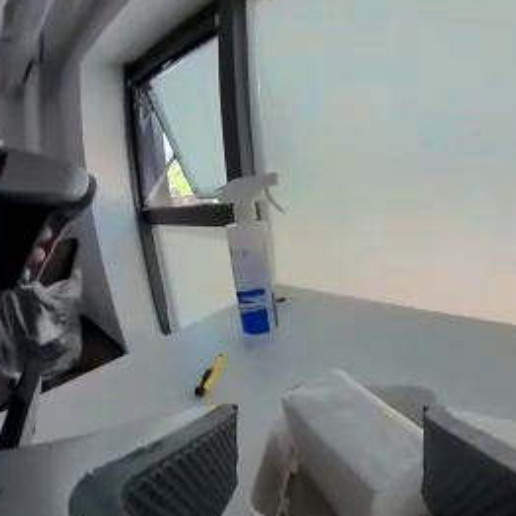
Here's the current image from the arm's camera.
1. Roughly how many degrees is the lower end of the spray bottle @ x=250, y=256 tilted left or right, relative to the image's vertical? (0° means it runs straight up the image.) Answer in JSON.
{"direction": "right", "degrees": 6}
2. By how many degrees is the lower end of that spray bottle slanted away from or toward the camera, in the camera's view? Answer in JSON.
{"direction": "away", "degrees": 8}
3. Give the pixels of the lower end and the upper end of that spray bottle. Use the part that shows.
x=259, y=336 and x=243, y=175
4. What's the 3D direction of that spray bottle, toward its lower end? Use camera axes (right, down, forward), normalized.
(0.10, 0.99, 0.13)
